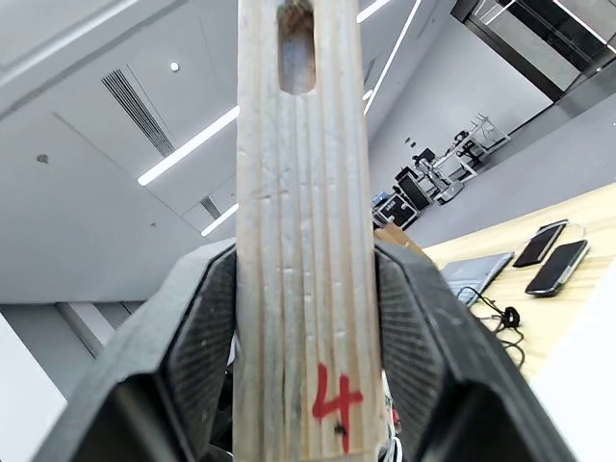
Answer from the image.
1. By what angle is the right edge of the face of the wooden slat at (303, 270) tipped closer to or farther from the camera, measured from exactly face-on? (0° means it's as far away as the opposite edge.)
Closer by 2 deg
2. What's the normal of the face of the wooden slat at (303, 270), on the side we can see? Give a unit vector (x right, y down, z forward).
[-0.02, -0.17, -0.99]
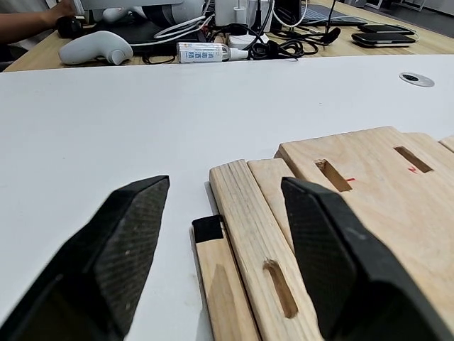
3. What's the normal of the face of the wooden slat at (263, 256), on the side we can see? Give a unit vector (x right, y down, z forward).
[0.02, -0.71, -0.70]
